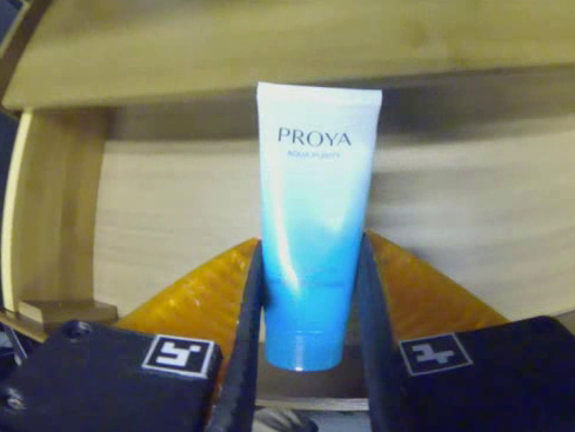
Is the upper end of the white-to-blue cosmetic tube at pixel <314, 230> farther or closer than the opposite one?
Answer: closer
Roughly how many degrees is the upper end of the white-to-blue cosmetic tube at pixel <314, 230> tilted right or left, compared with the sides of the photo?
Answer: right by 4 degrees
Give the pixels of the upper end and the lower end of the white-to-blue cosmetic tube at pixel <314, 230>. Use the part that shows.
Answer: <324, 86> and <304, 370>
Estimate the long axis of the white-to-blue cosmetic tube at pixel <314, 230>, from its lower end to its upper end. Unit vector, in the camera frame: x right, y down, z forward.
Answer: x=0.06, y=-0.98, z=-0.18
